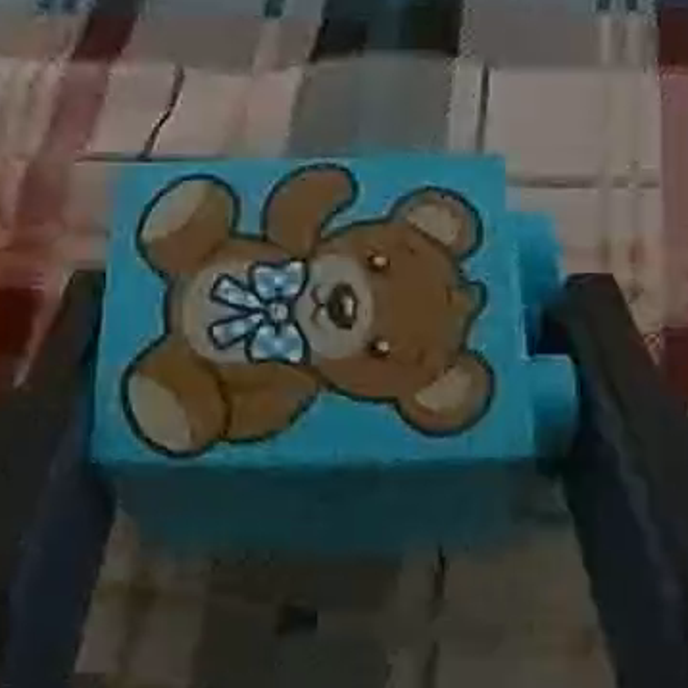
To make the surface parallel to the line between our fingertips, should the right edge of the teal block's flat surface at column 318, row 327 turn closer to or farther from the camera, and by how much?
Turn it 1 deg farther from the camera.
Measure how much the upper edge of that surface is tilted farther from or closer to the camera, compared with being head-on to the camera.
24 deg farther.
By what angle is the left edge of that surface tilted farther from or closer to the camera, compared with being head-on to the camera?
2 deg farther.
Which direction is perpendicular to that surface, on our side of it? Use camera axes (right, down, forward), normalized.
[-0.01, -0.40, -0.92]
